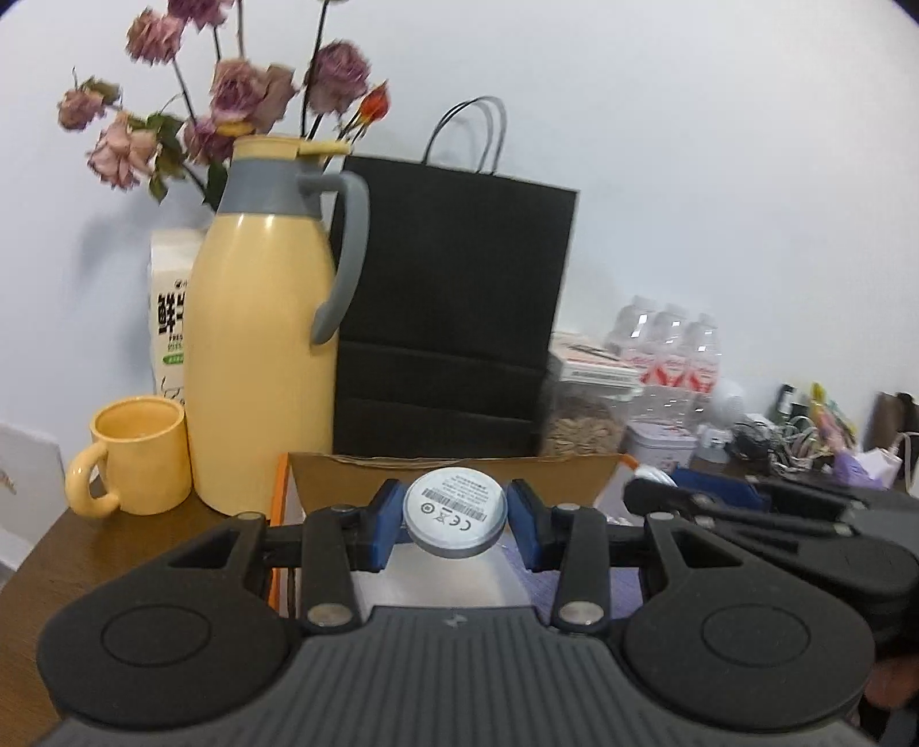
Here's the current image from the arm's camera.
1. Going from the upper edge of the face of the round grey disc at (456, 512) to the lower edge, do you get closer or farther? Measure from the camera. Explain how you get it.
Normal (right, down, forward): (-0.01, -0.80, -0.60)
Result: closer
